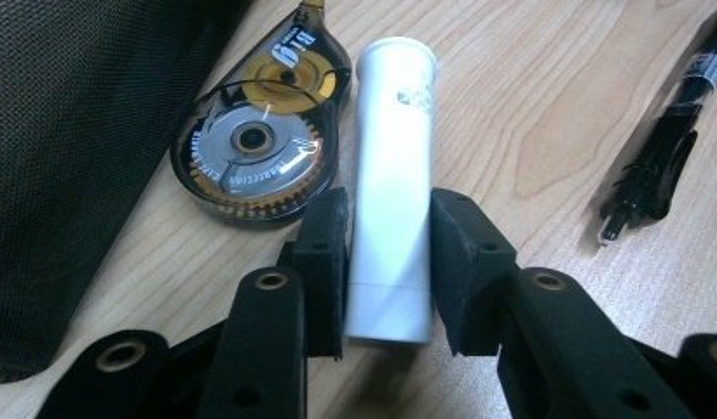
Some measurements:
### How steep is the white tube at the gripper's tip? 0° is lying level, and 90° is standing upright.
11 degrees.

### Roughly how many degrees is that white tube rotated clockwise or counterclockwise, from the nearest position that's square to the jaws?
4 degrees clockwise.

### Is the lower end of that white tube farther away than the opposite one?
No.

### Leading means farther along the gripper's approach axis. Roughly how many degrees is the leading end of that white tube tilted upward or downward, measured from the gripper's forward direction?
56 degrees upward.

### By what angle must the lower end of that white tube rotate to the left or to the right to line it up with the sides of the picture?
Turn it 2 degrees to the right.

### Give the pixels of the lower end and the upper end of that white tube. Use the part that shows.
x=389, y=340 and x=399, y=37

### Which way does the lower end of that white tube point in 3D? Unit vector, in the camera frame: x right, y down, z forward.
(-0.06, 0.96, -0.27)

